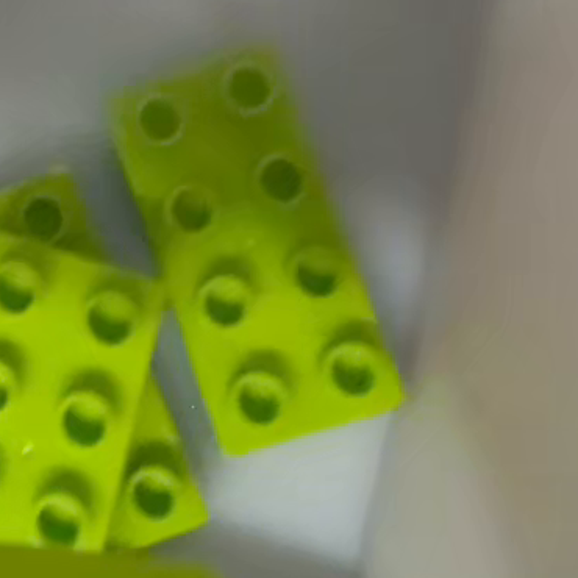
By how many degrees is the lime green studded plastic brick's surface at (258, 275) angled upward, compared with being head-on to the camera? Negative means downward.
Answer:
-1
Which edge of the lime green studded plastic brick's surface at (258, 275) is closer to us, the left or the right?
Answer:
The left edge.
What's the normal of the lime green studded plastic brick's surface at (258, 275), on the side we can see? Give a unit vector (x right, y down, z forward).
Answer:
(0.24, 0.03, -0.97)
